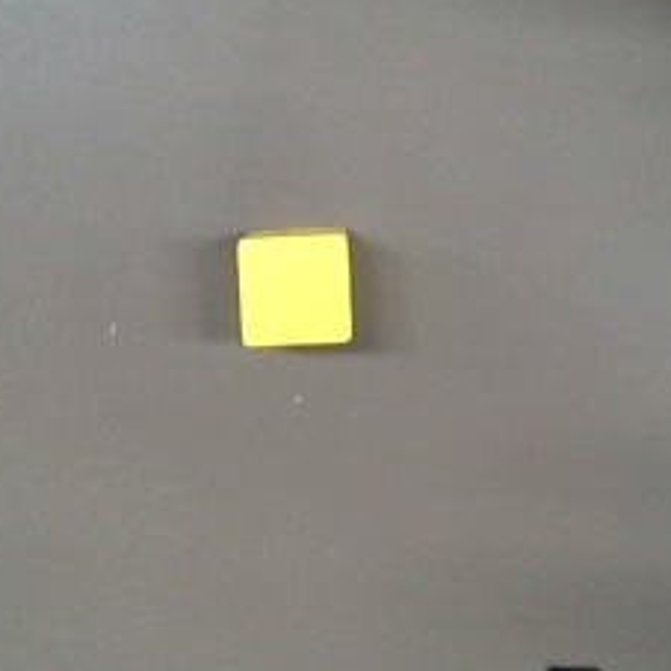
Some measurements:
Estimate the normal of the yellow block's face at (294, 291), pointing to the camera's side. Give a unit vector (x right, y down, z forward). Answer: x=-0.02, y=0.12, z=-0.99
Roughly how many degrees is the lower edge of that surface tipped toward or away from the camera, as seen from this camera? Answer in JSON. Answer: {"direction": "away", "degrees": 4}
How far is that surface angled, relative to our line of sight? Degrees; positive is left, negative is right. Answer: 3
